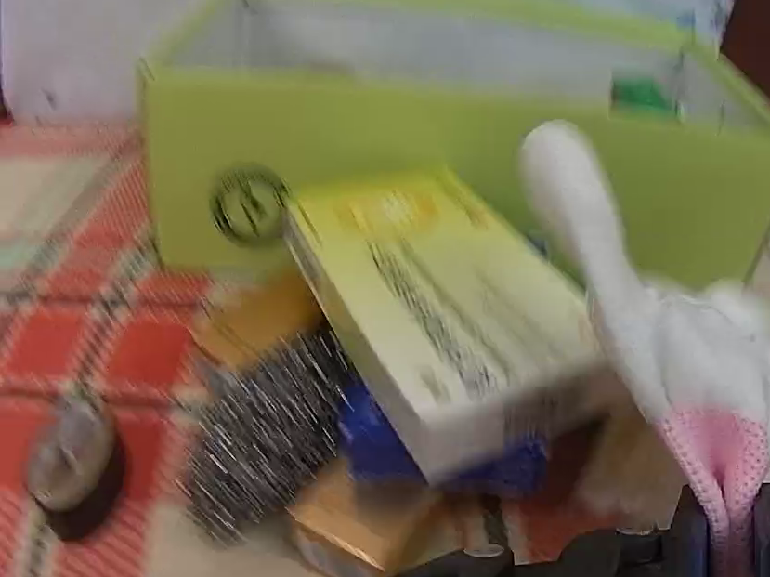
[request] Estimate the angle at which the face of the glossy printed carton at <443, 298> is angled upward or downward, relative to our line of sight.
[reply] 54° up
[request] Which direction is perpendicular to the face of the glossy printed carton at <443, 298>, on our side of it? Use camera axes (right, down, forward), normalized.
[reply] x=0.01, y=-0.82, z=-0.57
